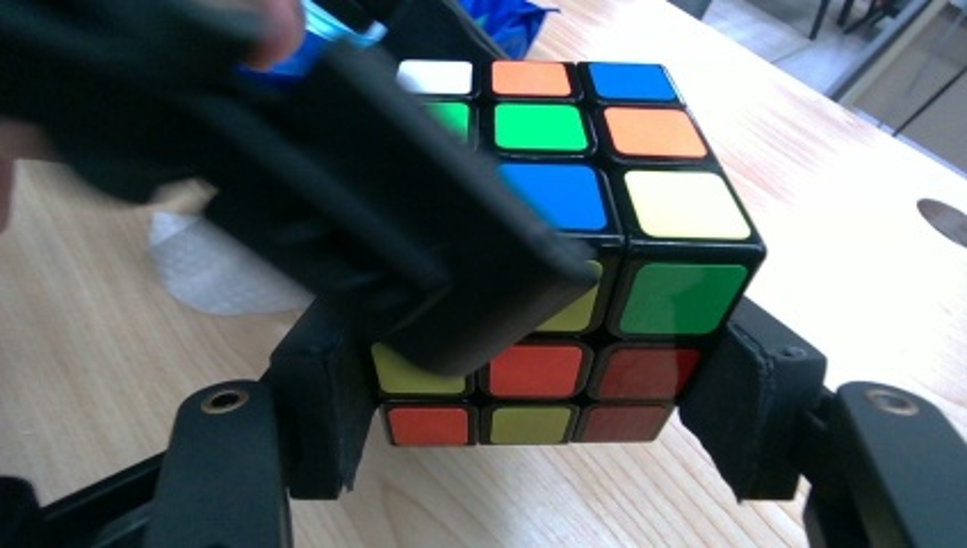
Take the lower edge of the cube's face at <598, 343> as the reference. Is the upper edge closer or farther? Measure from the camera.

closer

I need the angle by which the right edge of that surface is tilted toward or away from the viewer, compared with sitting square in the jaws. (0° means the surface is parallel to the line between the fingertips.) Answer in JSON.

{"direction": "away", "degrees": 2}

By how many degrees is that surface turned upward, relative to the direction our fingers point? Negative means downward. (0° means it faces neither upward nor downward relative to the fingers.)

-26

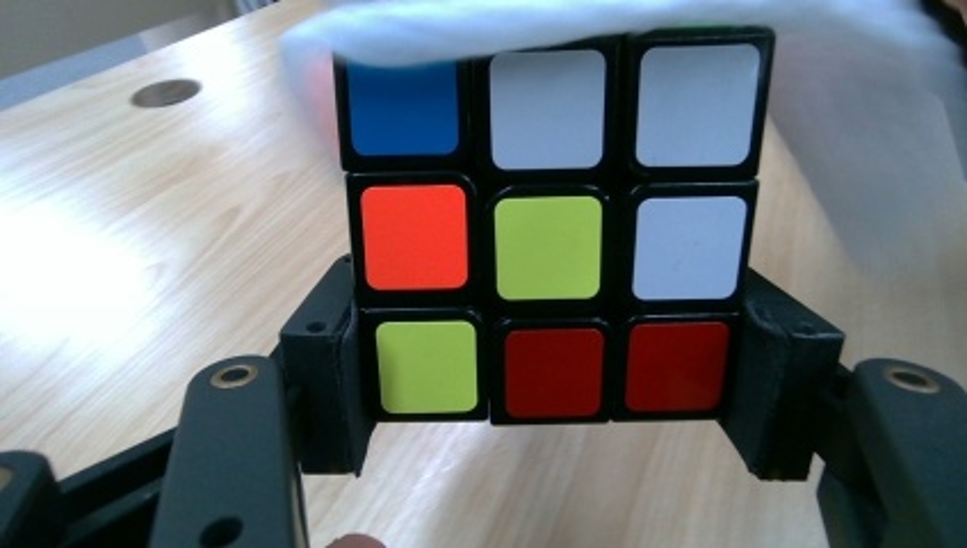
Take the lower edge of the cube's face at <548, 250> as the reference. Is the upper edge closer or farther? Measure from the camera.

closer

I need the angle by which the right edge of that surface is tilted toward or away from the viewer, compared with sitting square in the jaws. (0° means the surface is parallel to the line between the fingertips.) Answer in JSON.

{"direction": "toward", "degrees": 1}

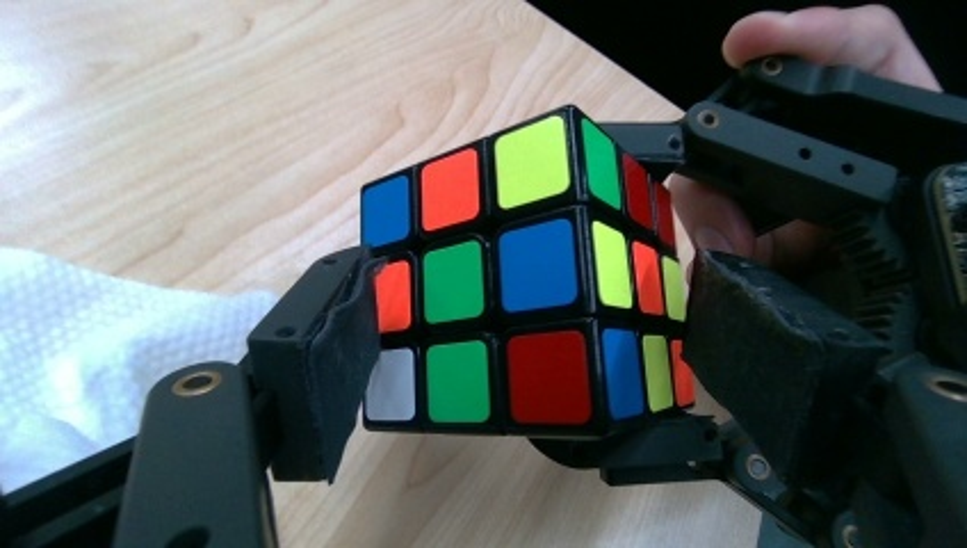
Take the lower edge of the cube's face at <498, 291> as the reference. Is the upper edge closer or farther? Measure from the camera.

farther

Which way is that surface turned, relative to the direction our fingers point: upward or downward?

up

